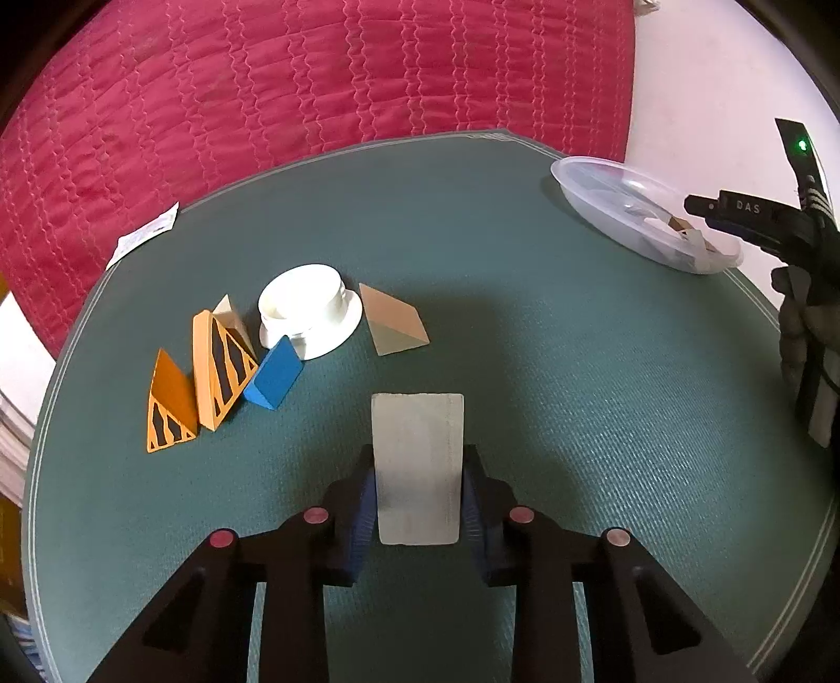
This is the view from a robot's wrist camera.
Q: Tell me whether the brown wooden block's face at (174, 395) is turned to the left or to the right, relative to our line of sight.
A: Right
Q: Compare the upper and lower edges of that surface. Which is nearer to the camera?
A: Lower
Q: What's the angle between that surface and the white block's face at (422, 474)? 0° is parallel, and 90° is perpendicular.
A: 81°
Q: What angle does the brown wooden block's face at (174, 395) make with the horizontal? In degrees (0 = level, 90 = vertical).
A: 89°
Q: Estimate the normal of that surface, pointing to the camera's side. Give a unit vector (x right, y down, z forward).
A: x=0.95, y=-0.29, z=0.15
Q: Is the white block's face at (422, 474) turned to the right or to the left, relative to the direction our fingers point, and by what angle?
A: 1° left
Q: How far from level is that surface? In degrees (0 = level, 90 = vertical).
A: 40°
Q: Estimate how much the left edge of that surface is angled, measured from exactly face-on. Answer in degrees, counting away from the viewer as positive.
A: 0
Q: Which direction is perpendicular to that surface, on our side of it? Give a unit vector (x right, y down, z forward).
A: x=-0.01, y=-0.04, z=-1.00
